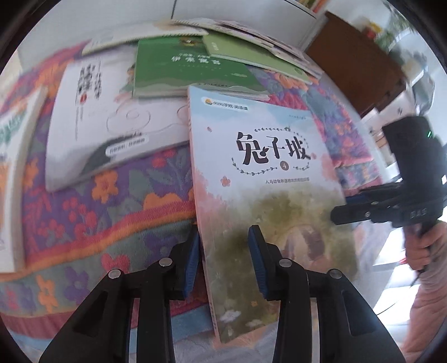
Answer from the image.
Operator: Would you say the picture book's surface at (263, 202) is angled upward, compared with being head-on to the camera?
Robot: Yes.
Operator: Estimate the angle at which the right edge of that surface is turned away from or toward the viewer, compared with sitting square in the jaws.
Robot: 16° away from the viewer.
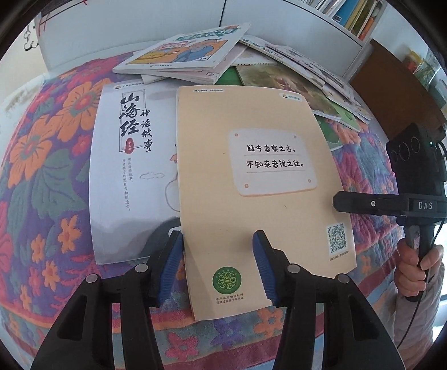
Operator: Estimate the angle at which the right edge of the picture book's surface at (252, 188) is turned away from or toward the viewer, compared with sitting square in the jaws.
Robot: 6° away from the viewer.
